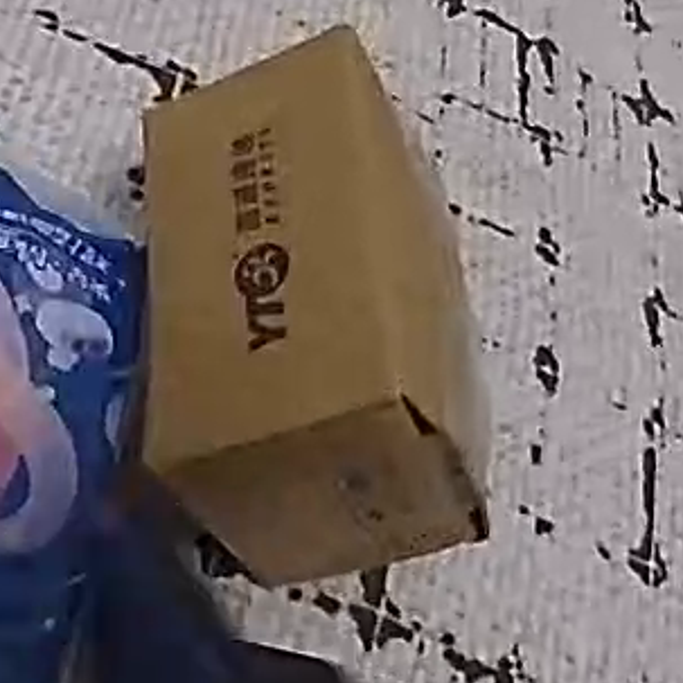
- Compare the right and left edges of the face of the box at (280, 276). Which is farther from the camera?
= Left
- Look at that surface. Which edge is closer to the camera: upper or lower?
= Lower
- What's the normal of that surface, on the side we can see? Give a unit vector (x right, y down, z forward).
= x=-0.34, y=-0.50, z=-0.79
